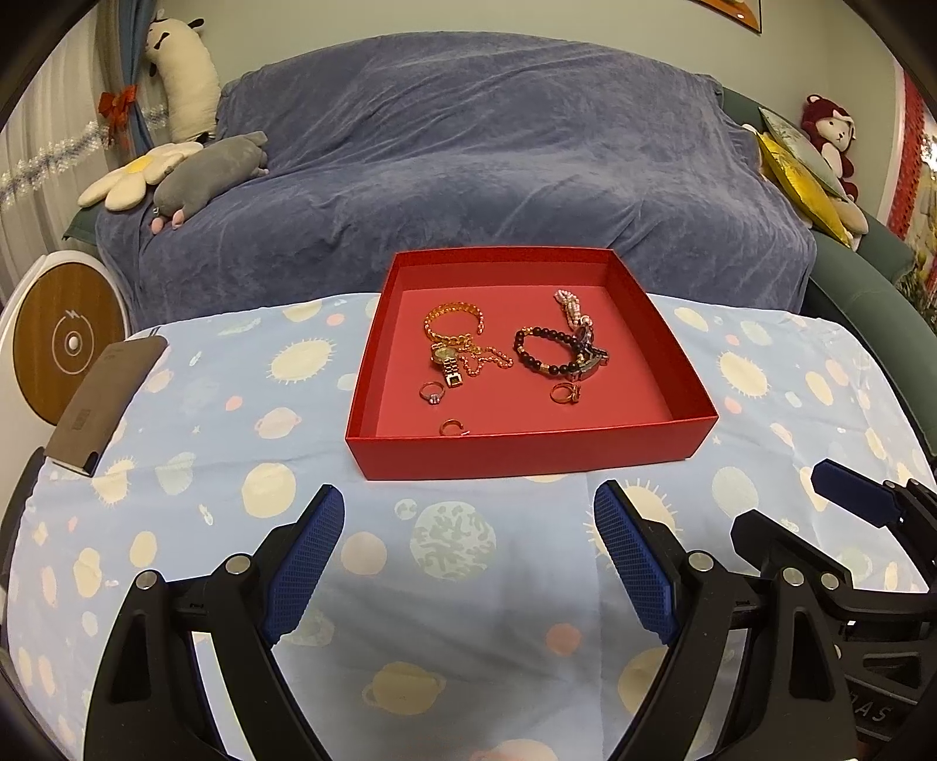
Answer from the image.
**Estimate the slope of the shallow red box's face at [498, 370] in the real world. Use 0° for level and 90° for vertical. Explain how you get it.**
Normal (right, down, forward): (-0.03, -0.68, -0.73)
Up: (-0.01, -0.69, -0.73)
Result: 1 deg.

